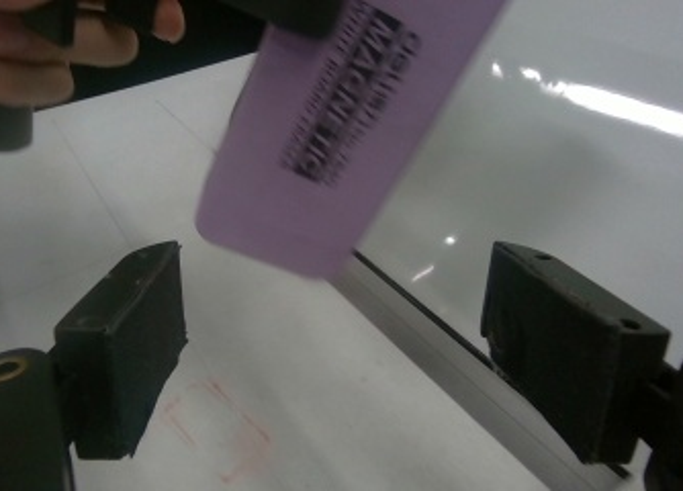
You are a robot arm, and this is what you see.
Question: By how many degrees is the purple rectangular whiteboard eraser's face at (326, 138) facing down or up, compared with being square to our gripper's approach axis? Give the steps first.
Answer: Normal (right, down, forward): x=0.03, y=0.44, z=-0.90
Fingers: x=-0.11, y=-0.31, z=0.95
Result: Down by 8°.

